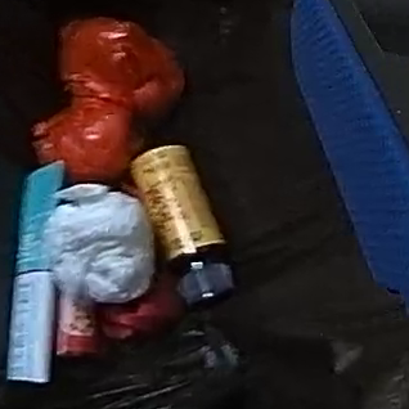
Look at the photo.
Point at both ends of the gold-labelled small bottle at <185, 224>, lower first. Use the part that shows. <217, 299> and <153, 147>
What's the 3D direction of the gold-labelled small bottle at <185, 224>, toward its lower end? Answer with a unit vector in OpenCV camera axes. (0.37, 0.85, -0.37)
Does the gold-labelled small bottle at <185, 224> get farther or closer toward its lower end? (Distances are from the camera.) closer
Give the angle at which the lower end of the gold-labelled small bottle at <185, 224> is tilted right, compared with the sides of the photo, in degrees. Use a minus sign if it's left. 23
